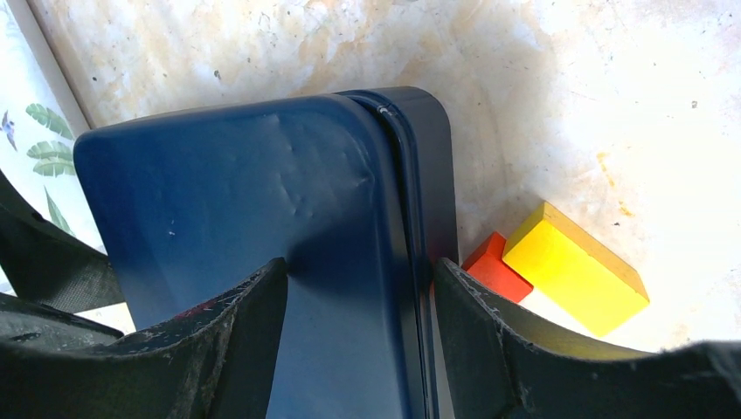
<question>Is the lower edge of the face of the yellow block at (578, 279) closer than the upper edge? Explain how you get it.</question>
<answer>Normal (right, down, forward): [-0.40, 0.29, -0.87]
Result: no</answer>
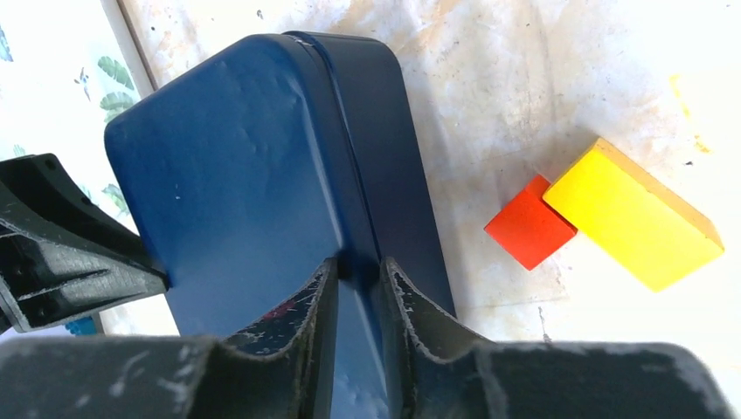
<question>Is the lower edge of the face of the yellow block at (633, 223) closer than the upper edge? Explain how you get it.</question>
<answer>Normal (right, down, forward): [-0.54, 0.30, -0.79]
Result: no</answer>
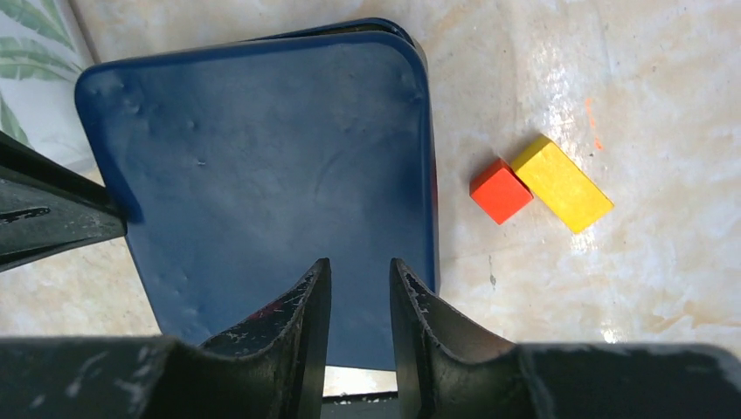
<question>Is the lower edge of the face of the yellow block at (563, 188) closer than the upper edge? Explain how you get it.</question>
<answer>Normal (right, down, forward): [-0.21, 0.31, -0.93]
Result: no</answer>
